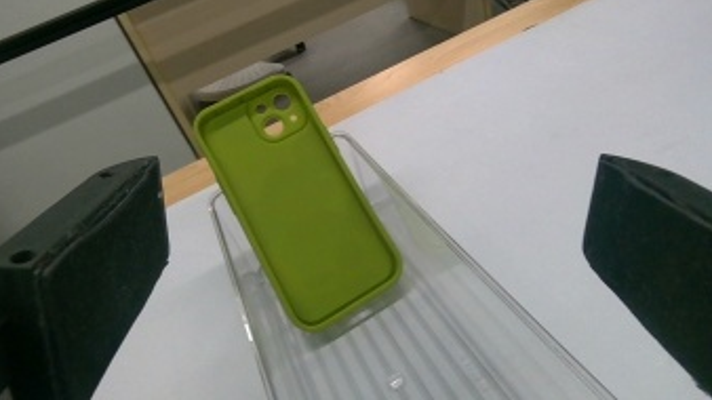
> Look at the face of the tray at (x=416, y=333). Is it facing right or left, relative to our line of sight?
Left
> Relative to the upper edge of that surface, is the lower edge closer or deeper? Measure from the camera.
Closer
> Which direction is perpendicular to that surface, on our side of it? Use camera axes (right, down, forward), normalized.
[-0.26, -0.72, -0.64]
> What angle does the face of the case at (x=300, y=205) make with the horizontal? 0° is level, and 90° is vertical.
43 degrees
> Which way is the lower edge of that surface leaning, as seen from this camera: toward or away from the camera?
Toward the camera
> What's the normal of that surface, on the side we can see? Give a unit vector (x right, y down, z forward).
[0.10, -0.17, -0.98]
